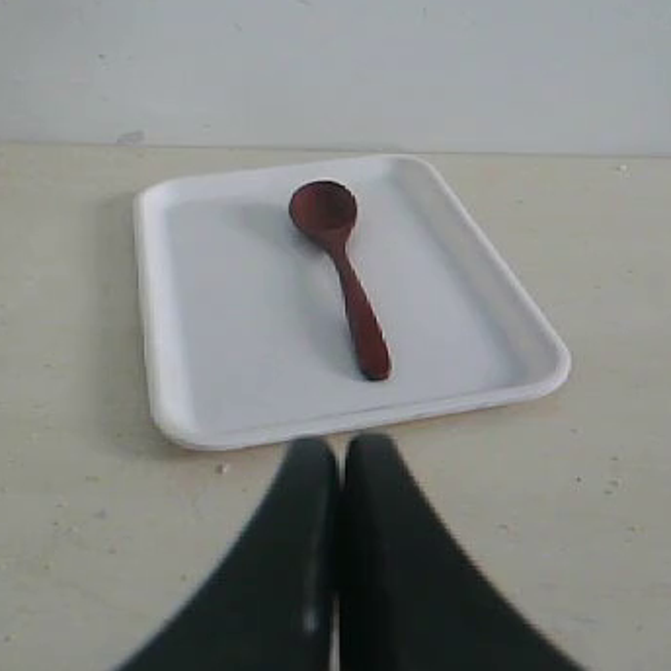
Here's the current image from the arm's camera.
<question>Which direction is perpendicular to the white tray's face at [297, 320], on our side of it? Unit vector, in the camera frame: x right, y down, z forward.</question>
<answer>(-0.02, -0.81, -0.59)</answer>
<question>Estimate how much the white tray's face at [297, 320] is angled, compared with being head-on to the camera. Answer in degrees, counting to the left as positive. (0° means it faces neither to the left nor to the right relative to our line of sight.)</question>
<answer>4</answer>
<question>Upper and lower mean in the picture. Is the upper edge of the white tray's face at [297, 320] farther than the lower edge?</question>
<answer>yep</answer>
